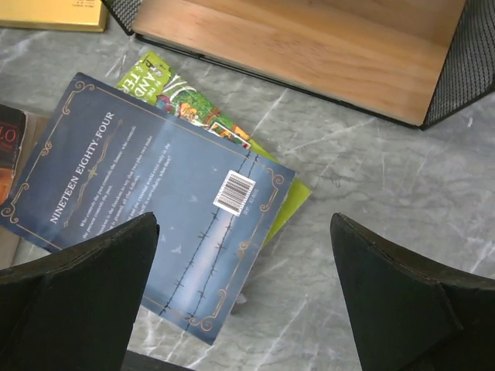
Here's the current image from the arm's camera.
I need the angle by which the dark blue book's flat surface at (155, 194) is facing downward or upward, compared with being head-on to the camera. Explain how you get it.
Normal (right, down, forward): [-0.08, -0.14, -0.99]
Result: upward by 7 degrees

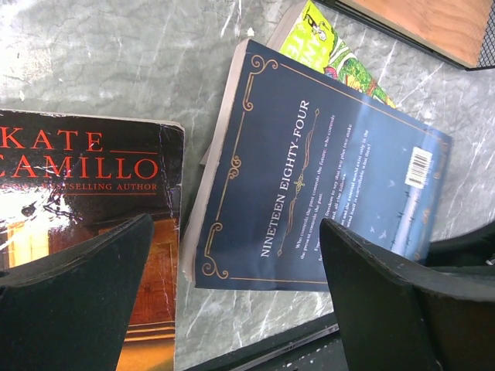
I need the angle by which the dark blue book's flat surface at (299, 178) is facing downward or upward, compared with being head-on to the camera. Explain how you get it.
Normal (right, down, forward): [0.49, 0.16, -0.86]
Result: downward by 11 degrees

